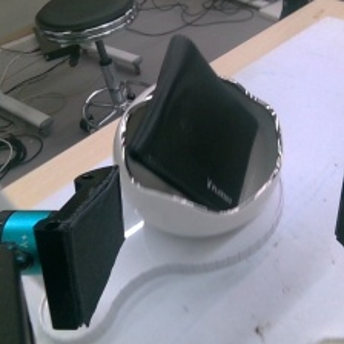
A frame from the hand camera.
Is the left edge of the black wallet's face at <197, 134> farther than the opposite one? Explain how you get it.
Normal (right, down, forward): [0.69, -0.05, -0.73]
Result: no
